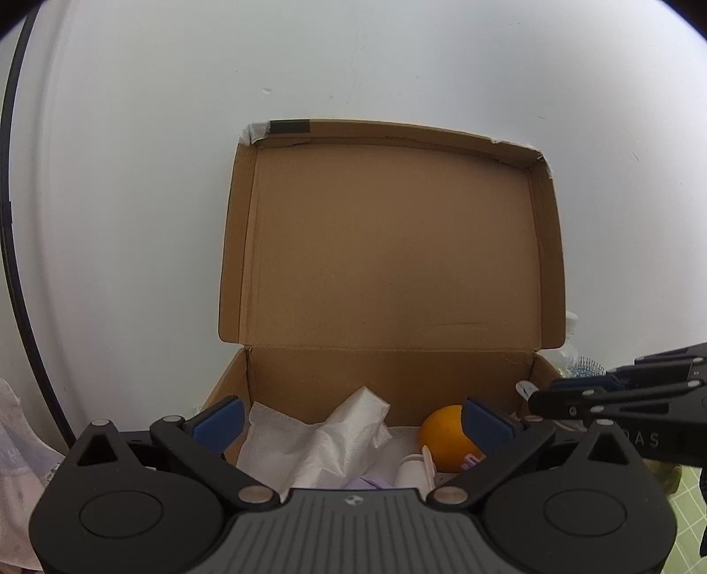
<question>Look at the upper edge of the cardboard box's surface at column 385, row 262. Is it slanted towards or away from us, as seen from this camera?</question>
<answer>Away</answer>
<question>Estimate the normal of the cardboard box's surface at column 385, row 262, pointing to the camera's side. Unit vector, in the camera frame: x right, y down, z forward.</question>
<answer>[0.01, -0.14, -0.99]</answer>
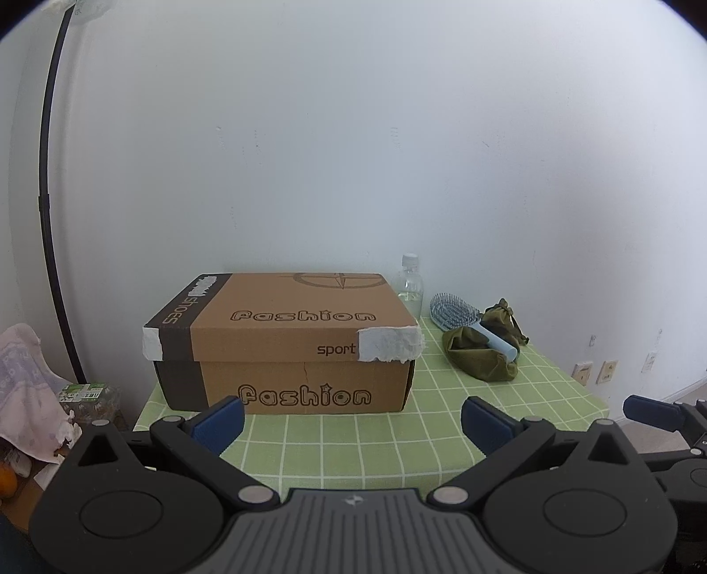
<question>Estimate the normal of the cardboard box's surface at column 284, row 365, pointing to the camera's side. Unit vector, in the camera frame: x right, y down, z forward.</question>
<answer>[0.12, 0.32, -0.94]</answer>
